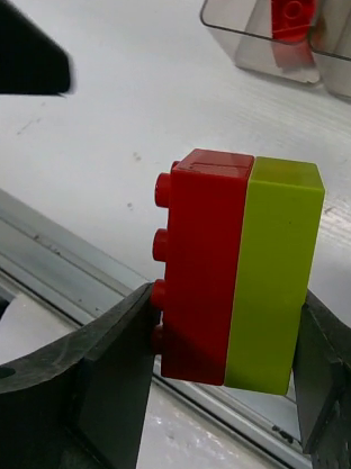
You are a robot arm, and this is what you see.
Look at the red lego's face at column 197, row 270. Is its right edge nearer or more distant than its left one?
Nearer
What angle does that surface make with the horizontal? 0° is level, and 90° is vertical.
26 degrees
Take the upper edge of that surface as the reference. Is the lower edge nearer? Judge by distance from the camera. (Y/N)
N
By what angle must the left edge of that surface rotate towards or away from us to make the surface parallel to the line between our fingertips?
Turn it 7 degrees towards us
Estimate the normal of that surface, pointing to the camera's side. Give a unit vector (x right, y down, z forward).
(-0.27, 0.29, -0.92)
